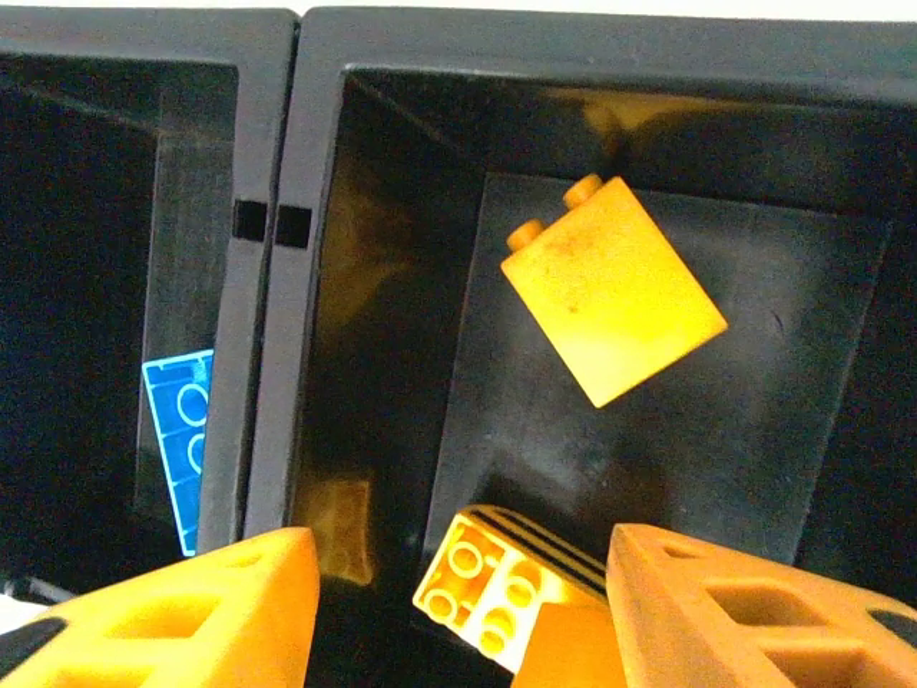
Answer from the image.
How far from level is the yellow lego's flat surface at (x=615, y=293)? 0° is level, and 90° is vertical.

1 degree

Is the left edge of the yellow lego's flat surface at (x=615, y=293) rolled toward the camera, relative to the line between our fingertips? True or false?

false

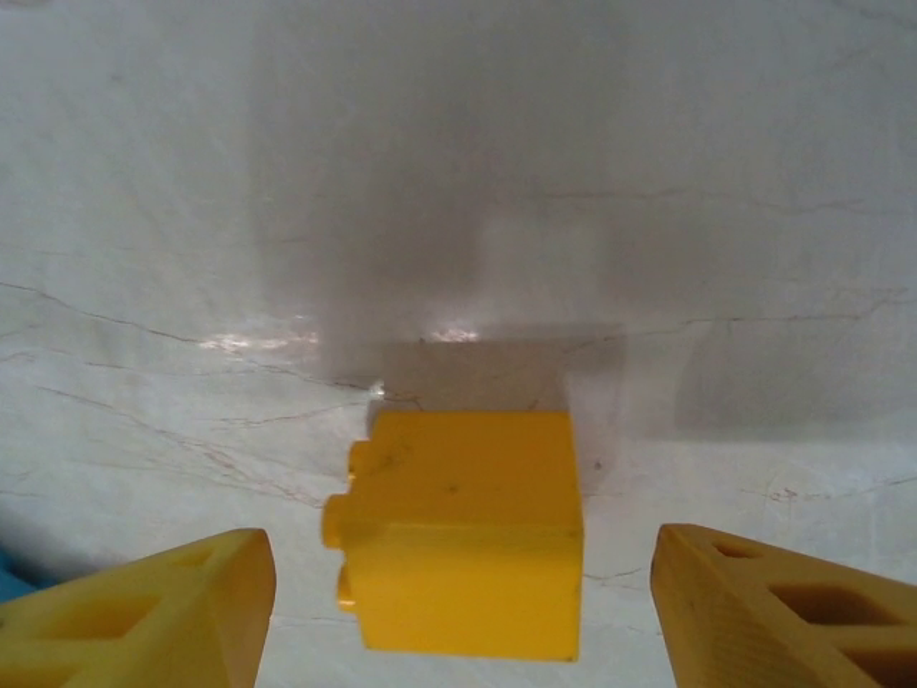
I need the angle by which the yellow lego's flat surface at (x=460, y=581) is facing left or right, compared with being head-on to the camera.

10 degrees left

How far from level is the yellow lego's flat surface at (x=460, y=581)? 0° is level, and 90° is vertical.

1 degree

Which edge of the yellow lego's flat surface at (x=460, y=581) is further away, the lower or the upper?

the lower edge

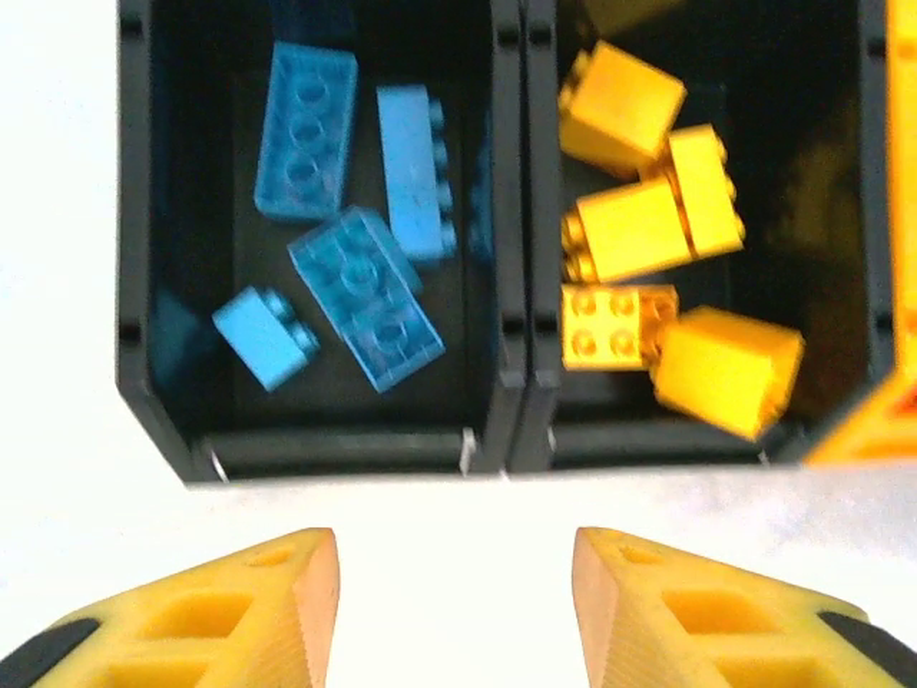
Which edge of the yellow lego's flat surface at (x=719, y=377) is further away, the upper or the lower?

the lower edge

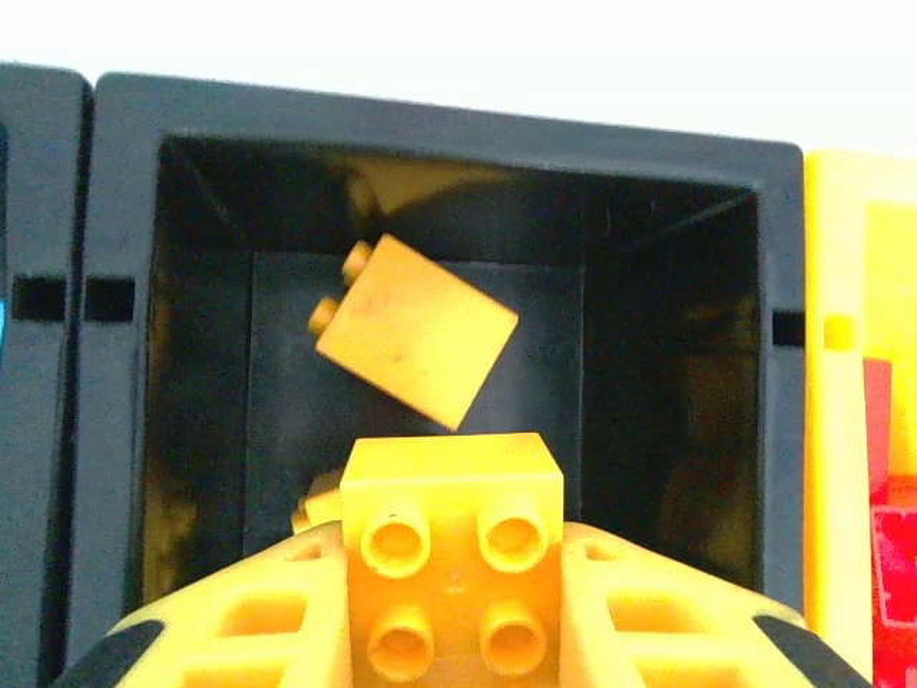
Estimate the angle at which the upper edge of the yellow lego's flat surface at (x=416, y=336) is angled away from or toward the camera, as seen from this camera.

3 degrees away from the camera

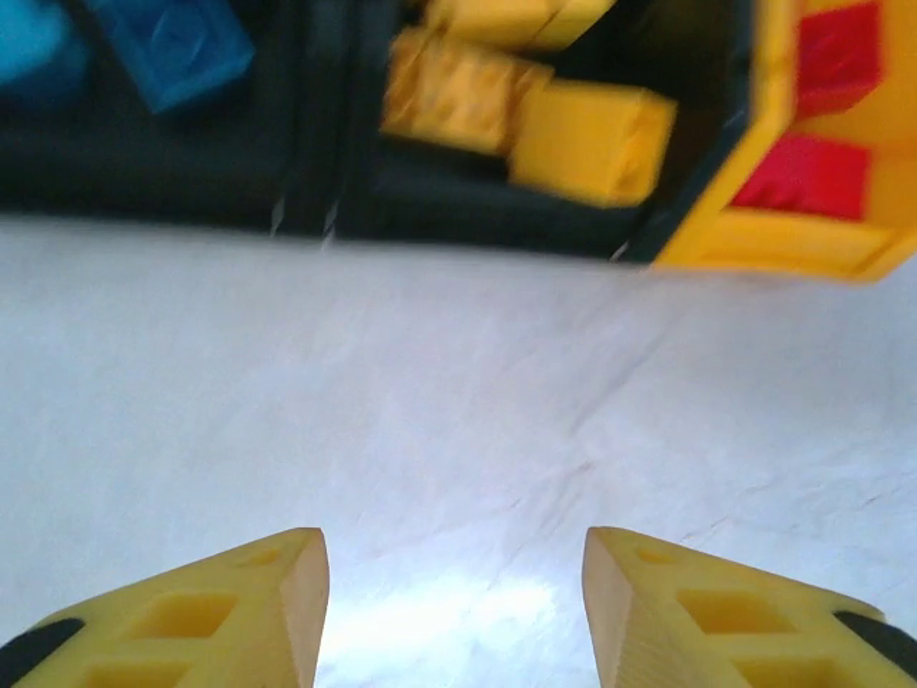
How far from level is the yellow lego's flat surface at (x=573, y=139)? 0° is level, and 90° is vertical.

61 degrees

